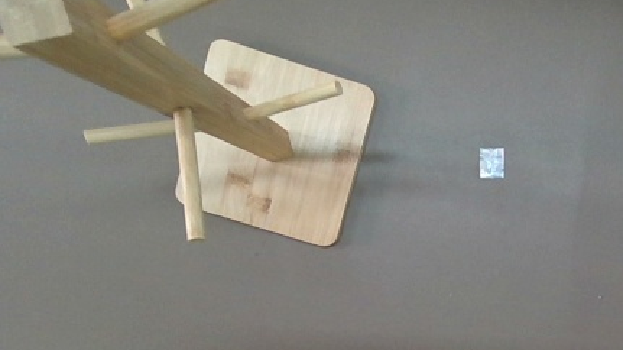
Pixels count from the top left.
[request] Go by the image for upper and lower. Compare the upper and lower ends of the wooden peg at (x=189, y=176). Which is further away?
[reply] The upper end
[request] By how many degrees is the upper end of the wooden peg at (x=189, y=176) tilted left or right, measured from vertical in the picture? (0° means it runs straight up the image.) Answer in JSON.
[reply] {"direction": "left", "degrees": 7}
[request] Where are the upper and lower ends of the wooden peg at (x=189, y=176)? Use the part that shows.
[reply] (x=182, y=108) and (x=197, y=240)
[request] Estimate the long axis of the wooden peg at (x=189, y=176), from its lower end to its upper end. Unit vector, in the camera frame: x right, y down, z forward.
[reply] [-0.12, -0.88, 0.46]
